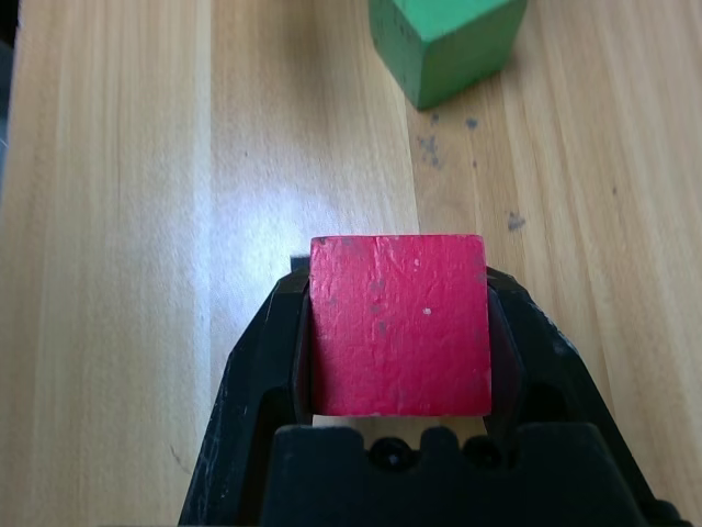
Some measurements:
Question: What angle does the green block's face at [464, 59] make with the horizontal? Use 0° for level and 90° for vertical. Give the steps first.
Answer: Normal (right, down, forward): [0.46, 0.84, -0.28]
Up: [-0.08, -0.25, -0.97]
Result: 89 degrees.

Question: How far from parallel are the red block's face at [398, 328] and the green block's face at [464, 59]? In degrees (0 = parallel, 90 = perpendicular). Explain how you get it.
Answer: Normal (right, down, forward): [-0.02, -0.20, -0.98]
Other normal: [0.46, 0.84, -0.28]
Result: 85 degrees.

